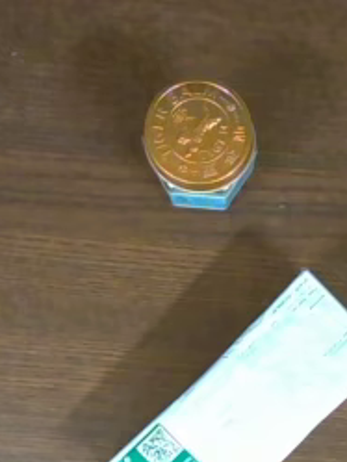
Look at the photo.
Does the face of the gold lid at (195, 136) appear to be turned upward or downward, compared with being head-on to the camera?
Upward

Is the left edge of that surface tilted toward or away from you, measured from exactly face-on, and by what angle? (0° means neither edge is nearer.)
Away from me by 3 deg

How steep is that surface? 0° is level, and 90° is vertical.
4 deg

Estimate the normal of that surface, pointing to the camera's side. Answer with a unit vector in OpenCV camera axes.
x=-0.10, y=-0.08, z=-0.99

